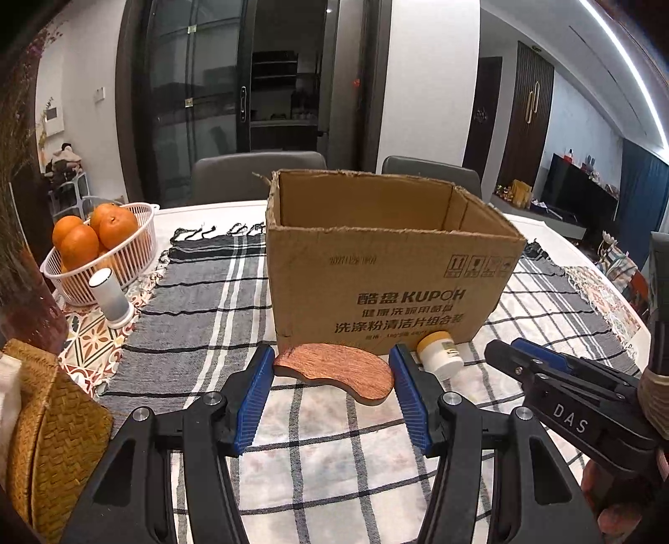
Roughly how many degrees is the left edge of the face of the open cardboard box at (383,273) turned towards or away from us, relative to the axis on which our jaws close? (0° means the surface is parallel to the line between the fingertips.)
7° towards us

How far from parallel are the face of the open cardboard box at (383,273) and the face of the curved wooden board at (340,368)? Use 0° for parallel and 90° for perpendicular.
81°

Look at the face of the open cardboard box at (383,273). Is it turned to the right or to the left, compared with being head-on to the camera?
to the right

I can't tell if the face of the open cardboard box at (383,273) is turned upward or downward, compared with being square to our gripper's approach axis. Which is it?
downward

